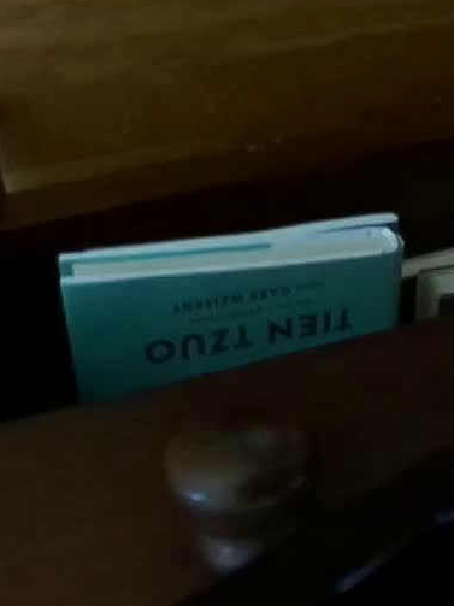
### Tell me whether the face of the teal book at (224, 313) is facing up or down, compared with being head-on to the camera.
down

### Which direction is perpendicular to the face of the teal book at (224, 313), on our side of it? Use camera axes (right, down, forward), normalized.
(0.12, 0.52, -0.84)

